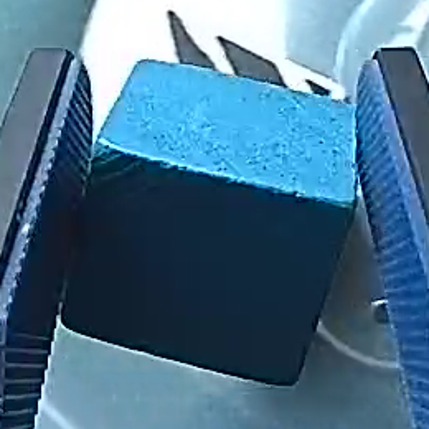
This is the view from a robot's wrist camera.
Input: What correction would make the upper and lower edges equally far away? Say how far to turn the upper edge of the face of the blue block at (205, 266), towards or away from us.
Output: Turn it 38° away from us.
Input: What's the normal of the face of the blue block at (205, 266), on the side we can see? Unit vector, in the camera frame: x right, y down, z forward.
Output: [-0.14, 0.57, -0.81]
